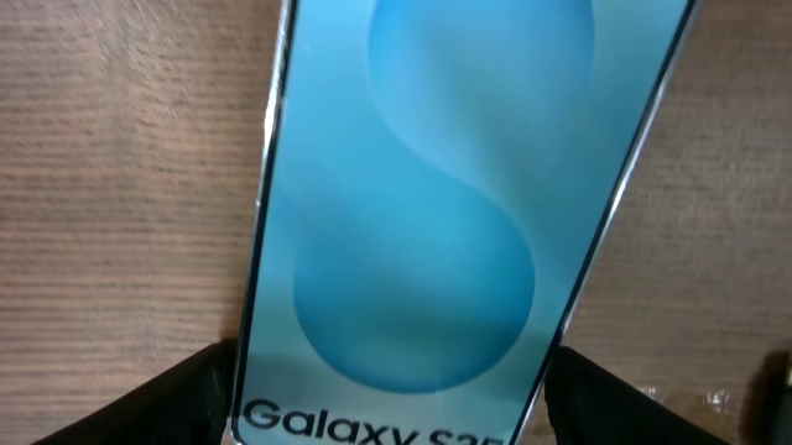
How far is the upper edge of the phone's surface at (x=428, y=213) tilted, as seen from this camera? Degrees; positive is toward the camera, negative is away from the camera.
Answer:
14
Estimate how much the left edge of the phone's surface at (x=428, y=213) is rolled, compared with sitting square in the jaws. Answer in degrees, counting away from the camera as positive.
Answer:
-3
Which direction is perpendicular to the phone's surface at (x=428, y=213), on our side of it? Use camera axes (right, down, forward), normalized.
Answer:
[0.06, 0.27, -0.96]
